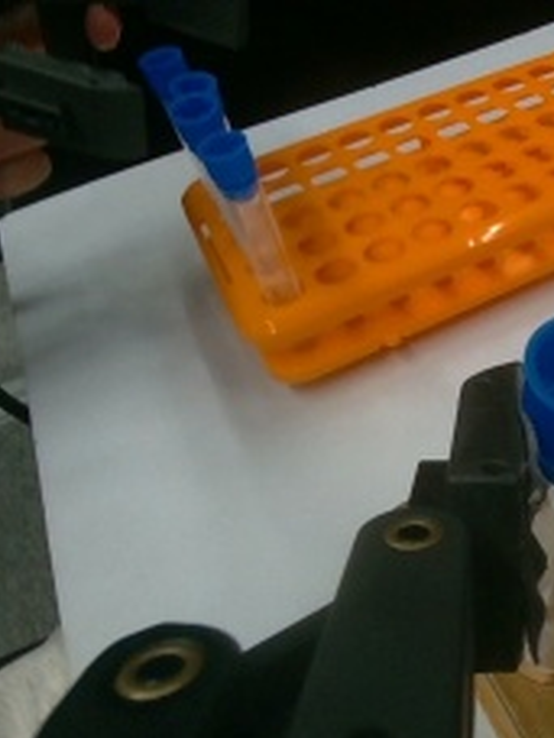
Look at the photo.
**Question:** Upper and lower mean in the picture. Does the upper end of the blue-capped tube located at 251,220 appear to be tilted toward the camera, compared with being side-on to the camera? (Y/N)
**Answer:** Y

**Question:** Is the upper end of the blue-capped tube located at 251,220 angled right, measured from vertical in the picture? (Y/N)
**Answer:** N

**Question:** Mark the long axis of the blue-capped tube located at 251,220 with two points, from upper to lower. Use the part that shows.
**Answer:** 216,134 and 284,301

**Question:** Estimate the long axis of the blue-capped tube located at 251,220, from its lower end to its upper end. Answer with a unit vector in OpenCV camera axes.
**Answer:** x=-0.27, y=-0.59, z=-0.76

